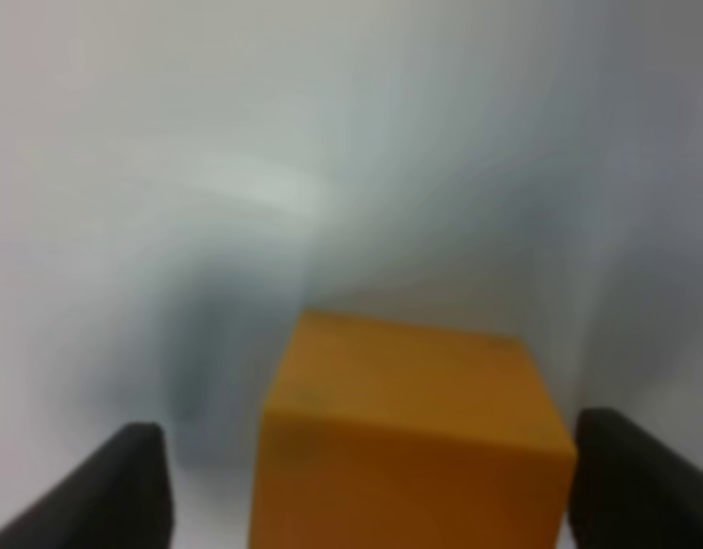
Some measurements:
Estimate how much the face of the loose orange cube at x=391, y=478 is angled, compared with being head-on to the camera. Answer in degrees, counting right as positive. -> 0
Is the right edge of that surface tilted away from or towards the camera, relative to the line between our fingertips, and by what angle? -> towards by 6°
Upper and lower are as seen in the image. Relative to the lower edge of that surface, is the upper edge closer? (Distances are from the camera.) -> yes
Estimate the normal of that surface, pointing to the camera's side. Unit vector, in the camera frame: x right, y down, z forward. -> (-0.05, 0.23, -0.97)
